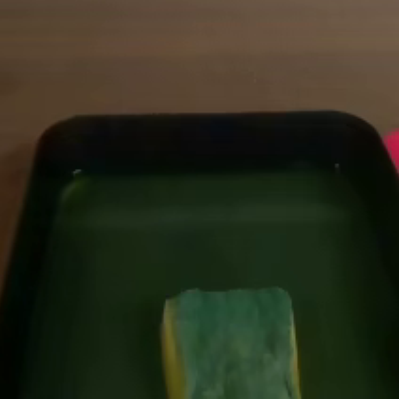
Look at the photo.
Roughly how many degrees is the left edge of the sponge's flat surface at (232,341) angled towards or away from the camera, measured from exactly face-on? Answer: 4 degrees towards the camera.
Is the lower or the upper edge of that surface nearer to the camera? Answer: The lower edge.
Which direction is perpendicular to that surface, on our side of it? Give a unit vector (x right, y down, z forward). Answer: [0.02, -0.71, -0.70]
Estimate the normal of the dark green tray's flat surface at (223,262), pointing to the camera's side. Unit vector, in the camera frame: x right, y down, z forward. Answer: [0.02, -0.73, -0.68]
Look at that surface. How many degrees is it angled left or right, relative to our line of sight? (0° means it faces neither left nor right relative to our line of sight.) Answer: 3 degrees right.
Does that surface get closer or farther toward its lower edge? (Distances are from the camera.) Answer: Closer.
